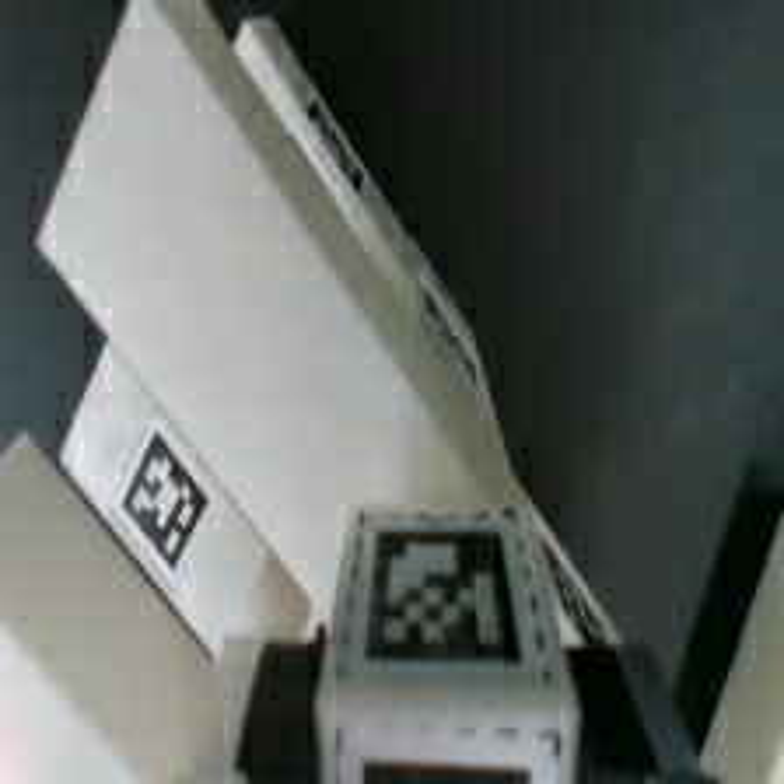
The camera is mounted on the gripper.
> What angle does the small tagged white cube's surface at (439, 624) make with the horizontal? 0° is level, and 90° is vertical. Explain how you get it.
Normal (right, down, forward): (-0.02, -0.93, -0.38)
Up: (0.01, 0.31, -0.95)
Result: 86°.
